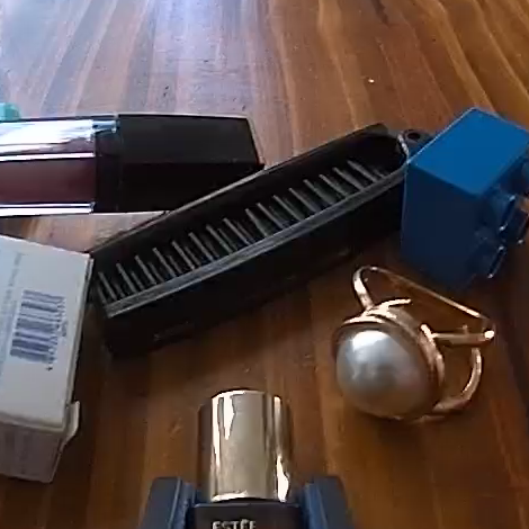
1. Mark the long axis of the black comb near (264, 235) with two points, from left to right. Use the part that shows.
(95, 325) and (434, 149)
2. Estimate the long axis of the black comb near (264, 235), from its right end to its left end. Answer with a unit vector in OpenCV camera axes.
x=-0.83, y=0.45, z=-0.33
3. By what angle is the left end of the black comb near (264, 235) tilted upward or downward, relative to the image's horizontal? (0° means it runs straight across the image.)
Down by 27 degrees.
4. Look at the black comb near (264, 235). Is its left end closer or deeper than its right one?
Closer.
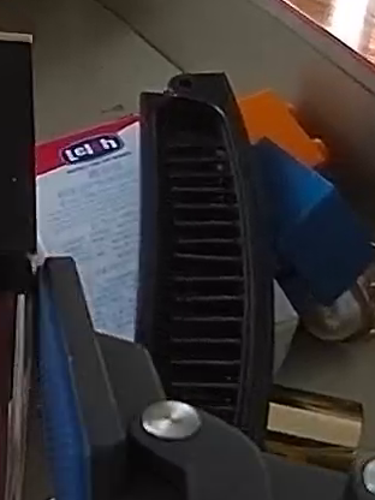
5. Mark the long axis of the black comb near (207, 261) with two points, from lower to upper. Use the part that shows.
(227, 446) and (177, 77)
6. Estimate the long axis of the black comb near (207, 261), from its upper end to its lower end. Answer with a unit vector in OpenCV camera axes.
x=0.11, y=0.83, z=-0.55
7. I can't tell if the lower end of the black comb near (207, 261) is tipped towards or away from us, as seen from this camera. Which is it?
Towards.
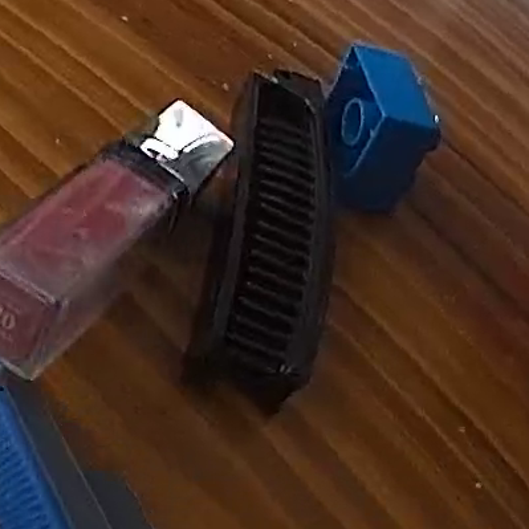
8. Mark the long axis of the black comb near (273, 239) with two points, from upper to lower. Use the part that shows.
(286, 71) and (248, 405)
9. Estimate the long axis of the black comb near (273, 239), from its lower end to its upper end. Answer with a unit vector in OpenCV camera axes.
x=0.09, y=-0.72, z=0.69
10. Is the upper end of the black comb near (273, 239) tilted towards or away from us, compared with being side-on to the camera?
Away.
